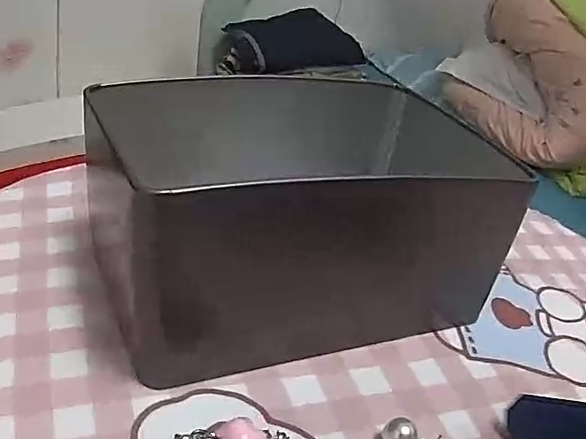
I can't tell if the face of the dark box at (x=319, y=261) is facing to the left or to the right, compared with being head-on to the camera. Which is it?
Right.
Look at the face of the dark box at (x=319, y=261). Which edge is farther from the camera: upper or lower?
Lower.
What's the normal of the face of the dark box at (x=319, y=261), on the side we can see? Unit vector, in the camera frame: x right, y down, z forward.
(0.44, 0.51, -0.74)
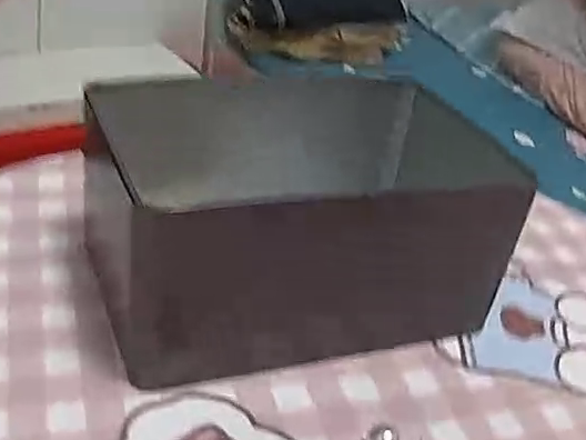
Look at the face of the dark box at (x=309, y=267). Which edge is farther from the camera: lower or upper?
Lower.
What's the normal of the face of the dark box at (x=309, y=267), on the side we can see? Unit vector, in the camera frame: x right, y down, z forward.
(0.40, 0.53, -0.75)
